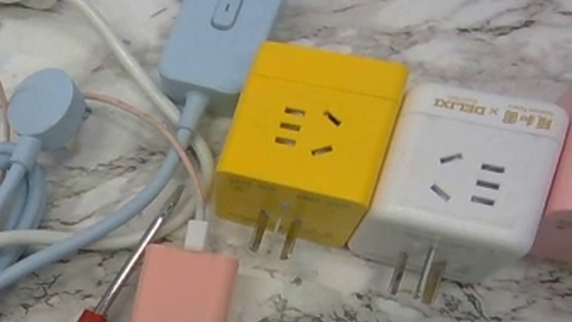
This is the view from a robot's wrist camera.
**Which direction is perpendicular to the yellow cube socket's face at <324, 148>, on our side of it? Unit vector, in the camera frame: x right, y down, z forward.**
[0.09, -0.39, -0.92]

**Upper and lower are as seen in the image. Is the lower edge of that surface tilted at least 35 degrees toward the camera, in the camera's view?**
Nope.

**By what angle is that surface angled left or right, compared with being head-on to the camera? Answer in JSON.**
{"direction": "right", "degrees": 8}

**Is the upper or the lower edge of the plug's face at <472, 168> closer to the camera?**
Lower.

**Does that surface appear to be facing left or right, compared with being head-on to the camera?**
Right.

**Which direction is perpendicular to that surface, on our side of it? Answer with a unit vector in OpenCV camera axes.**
[0.08, -0.37, -0.93]

